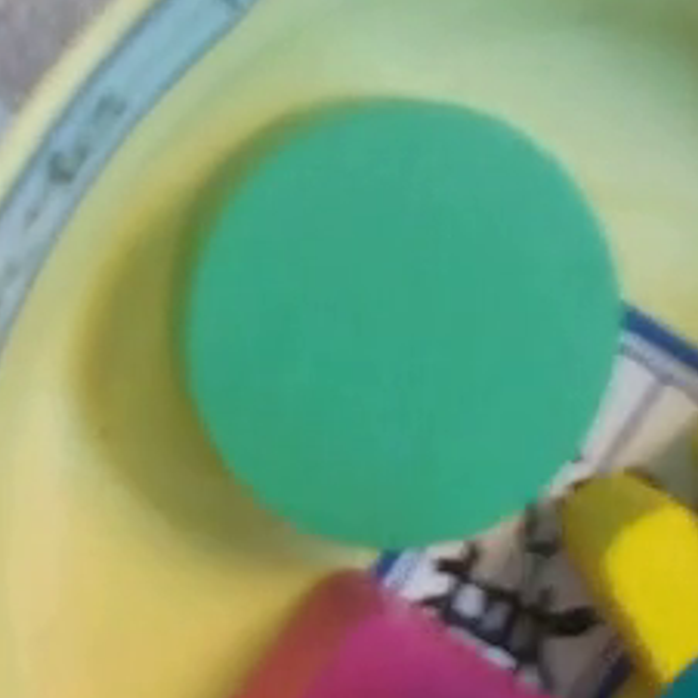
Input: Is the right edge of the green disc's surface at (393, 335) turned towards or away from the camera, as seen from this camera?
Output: Away.
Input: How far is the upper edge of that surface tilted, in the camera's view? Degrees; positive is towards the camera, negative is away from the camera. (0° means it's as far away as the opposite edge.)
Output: 8
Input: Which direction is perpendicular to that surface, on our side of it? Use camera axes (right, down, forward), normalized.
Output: (0.14, 0.15, -0.98)
